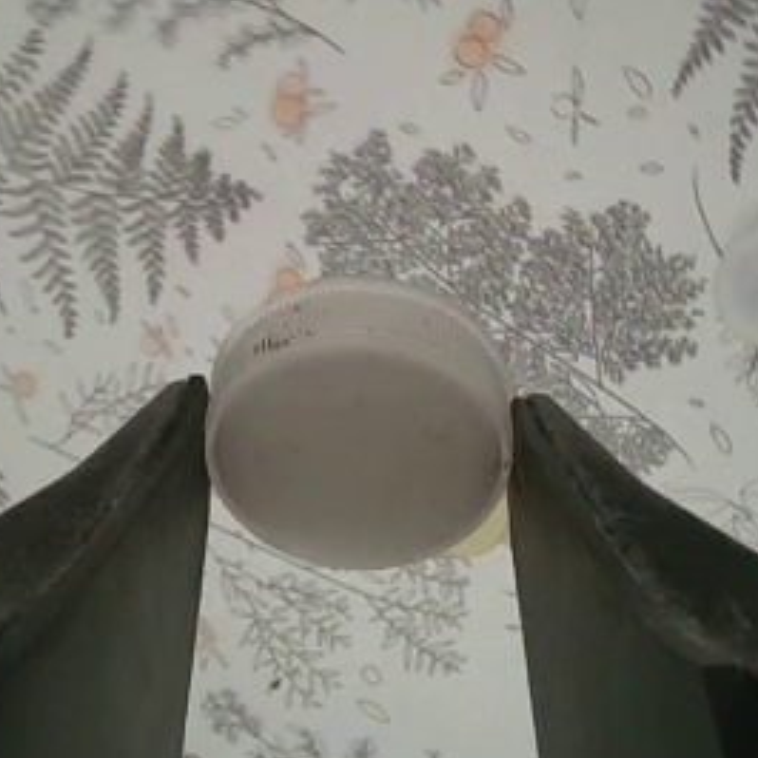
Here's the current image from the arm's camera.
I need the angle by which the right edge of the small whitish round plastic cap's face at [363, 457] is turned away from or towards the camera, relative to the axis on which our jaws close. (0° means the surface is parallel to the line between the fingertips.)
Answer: 0 deg
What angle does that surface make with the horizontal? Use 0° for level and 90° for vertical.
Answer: 35 deg
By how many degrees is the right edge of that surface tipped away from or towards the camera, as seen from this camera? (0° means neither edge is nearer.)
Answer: 1 deg towards
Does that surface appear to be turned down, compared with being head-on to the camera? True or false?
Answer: true
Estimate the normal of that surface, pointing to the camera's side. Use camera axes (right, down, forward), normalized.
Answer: [0.00, 0.60, -0.80]
